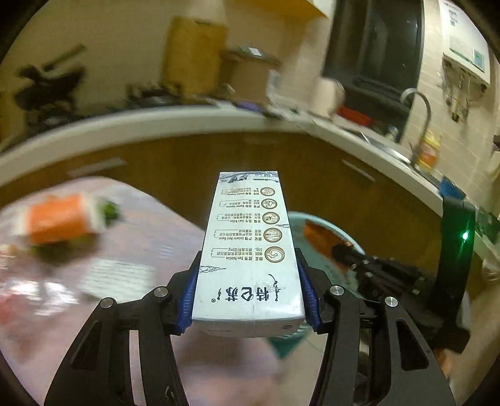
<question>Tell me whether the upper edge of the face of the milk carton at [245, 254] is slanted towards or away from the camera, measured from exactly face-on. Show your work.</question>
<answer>Normal (right, down, forward): x=0.00, y=-0.76, z=-0.65
Result: Away</answer>
